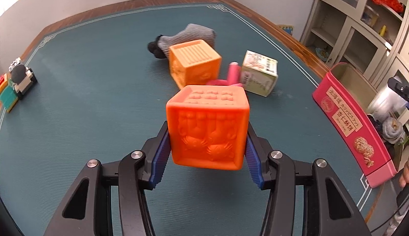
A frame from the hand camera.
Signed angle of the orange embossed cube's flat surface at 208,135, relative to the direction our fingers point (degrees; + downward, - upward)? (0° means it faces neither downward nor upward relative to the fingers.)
-5
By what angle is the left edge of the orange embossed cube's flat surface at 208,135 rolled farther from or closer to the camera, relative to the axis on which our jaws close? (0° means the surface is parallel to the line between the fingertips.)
farther from the camera by 7°
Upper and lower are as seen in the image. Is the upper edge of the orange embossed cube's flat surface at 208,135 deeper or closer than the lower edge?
closer
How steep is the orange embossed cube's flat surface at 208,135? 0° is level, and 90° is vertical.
58°
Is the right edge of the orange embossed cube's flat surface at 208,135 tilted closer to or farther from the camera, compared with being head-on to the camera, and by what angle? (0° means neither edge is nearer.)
closer to the camera by 6°
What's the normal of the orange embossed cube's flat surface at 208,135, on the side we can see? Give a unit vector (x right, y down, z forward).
x=-0.12, y=0.39, z=-0.91
